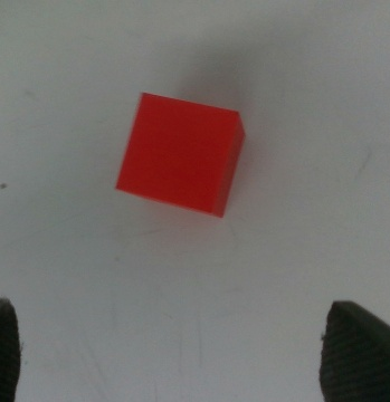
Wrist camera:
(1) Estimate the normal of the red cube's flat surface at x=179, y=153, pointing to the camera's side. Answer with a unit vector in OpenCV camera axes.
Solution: (-0.14, -0.08, -0.99)
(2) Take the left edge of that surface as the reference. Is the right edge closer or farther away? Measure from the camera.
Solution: closer
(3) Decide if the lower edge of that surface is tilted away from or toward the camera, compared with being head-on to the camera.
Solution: toward
